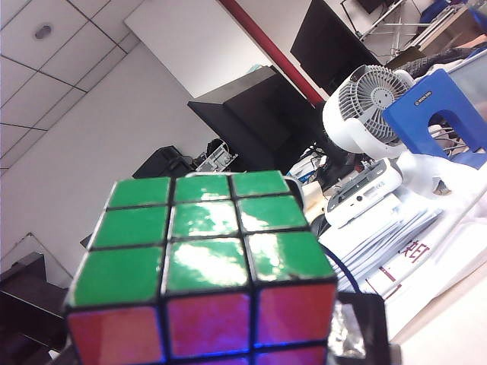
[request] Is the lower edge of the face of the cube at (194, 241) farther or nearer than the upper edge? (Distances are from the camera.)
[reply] nearer
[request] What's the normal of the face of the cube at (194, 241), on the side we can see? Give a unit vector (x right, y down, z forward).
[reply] x=0.01, y=-0.88, z=-0.48
